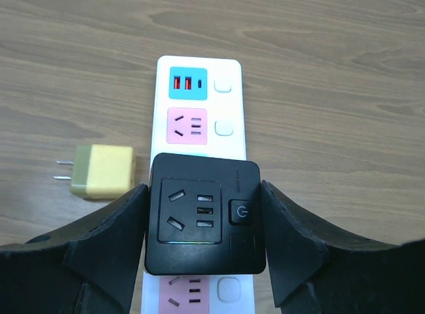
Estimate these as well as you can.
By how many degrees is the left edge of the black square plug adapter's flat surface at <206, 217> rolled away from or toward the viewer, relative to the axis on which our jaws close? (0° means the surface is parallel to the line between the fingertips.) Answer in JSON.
{"direction": "toward", "degrees": 16}
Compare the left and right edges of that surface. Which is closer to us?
Left
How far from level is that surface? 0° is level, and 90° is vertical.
9°
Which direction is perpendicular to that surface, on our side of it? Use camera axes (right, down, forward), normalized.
x=0.26, y=-0.31, z=-0.91
